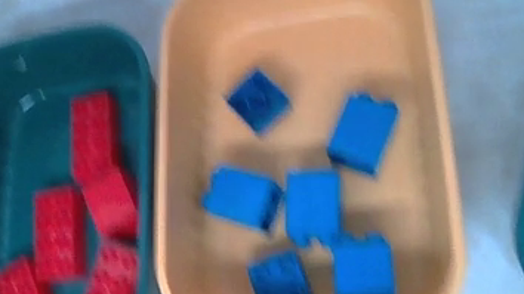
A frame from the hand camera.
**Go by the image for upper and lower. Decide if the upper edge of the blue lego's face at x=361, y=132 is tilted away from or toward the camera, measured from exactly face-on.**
away from the camera

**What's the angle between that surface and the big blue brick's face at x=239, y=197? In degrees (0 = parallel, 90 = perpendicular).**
6°

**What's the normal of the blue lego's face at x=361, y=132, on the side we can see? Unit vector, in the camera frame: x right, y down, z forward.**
[-0.15, -0.33, -0.93]

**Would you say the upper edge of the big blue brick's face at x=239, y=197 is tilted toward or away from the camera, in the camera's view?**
away from the camera

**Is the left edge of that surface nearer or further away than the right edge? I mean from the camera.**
further away

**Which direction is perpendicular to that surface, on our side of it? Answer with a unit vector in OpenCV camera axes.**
[-0.25, -0.31, -0.92]

